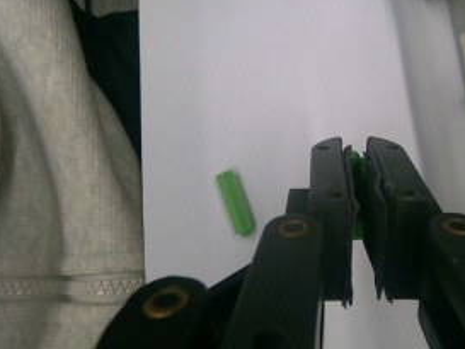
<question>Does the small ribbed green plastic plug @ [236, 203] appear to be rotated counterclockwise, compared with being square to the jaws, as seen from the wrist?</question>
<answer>Yes.</answer>
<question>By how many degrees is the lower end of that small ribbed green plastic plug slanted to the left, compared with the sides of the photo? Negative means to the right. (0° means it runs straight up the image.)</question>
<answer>-19</answer>
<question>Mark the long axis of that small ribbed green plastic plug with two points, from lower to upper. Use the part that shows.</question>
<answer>[247, 234] and [225, 171]</answer>
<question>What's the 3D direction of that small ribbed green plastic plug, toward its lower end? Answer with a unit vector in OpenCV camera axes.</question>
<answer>x=0.32, y=0.93, z=-0.18</answer>
